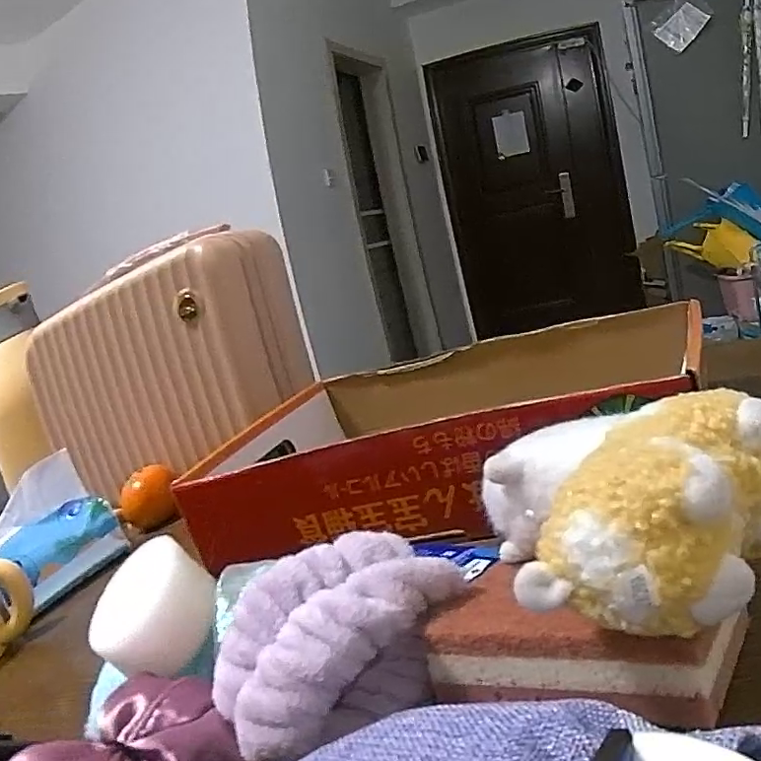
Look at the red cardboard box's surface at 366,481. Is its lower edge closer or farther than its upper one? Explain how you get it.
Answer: Normal (right, down, forward): x=-0.37, y=0.31, z=-0.88
Result: farther
